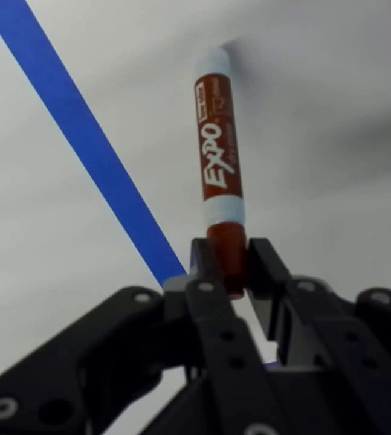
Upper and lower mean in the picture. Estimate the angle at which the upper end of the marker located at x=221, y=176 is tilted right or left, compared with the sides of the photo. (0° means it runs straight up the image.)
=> left by 6°
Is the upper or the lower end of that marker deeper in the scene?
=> upper
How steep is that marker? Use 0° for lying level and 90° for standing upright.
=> 60°
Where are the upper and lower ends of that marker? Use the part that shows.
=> x=208, y=49 and x=234, y=299
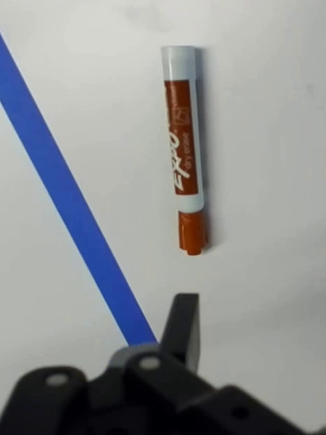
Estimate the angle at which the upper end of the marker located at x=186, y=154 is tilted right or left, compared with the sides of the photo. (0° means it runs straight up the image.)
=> left by 5°
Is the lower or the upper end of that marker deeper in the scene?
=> lower
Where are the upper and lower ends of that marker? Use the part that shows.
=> x=177, y=46 and x=194, y=255
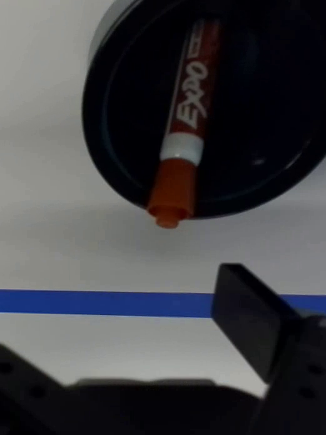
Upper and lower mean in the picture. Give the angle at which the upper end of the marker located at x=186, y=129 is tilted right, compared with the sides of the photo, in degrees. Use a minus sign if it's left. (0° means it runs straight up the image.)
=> 11
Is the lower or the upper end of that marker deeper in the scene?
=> upper
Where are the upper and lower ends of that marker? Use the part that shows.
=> x=208, y=19 and x=167, y=228
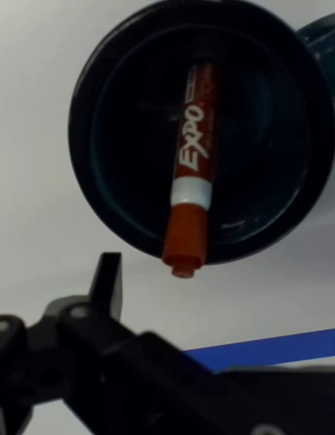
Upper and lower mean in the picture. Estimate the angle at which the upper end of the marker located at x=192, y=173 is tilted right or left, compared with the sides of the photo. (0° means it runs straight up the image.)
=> right by 6°
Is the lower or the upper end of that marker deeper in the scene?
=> upper
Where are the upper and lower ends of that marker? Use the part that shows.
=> x=204, y=62 and x=181, y=278
